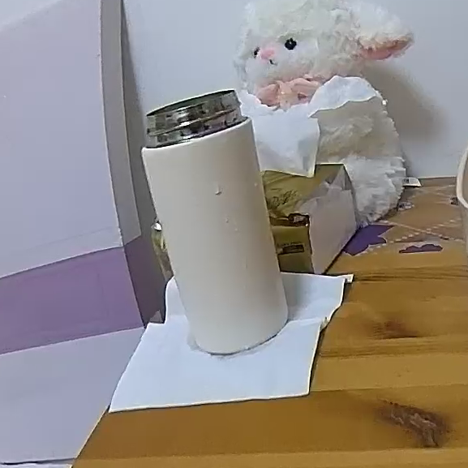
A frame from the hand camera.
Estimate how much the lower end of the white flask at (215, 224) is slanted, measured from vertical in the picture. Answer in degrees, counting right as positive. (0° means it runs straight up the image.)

14

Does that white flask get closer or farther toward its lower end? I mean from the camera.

Farther.

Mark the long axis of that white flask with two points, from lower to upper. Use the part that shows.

(249, 349) and (187, 98)

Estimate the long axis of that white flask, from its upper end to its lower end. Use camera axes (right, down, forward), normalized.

(0.25, 0.92, 0.31)

